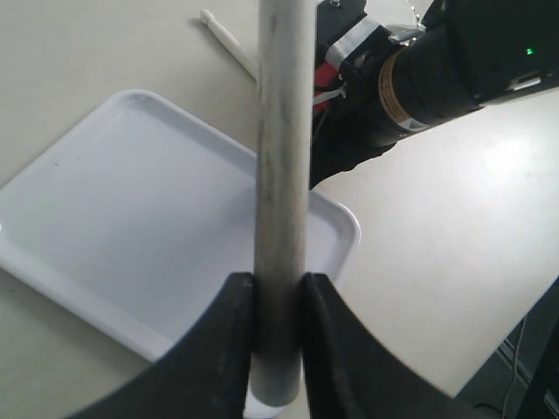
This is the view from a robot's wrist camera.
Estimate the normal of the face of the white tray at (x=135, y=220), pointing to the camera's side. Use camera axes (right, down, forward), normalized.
(0.24, -0.47, -0.85)
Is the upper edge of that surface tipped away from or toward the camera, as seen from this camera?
away
